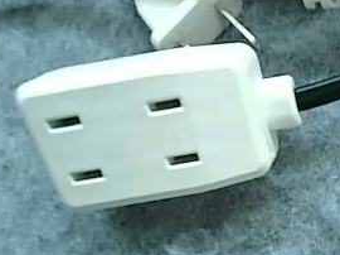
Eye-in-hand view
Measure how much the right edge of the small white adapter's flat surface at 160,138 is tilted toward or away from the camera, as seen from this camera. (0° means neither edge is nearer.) Toward by 19 degrees.
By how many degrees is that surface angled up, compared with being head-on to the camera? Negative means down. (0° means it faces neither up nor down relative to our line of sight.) -15
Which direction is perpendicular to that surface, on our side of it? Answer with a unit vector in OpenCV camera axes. [-0.31, 0.23, -0.92]
